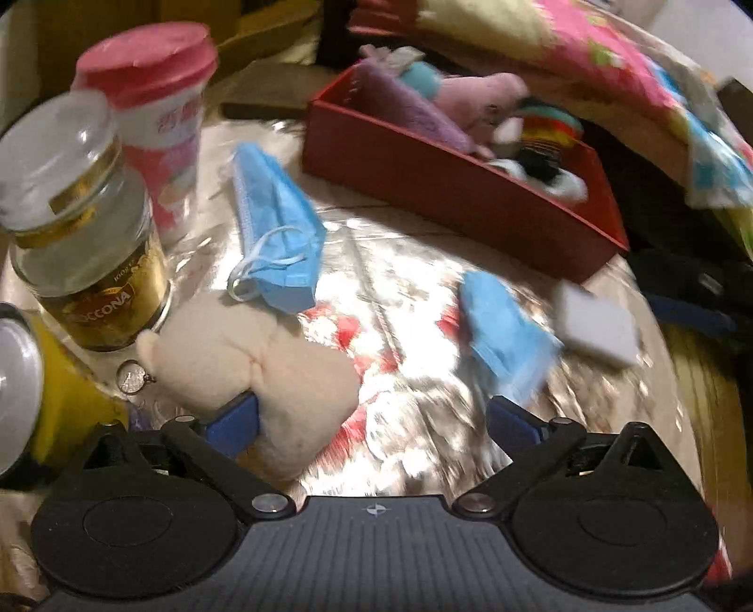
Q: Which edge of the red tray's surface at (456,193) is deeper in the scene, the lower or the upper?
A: Lower.
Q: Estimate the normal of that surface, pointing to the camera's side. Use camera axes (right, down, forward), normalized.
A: [-0.26, 0.79, -0.56]
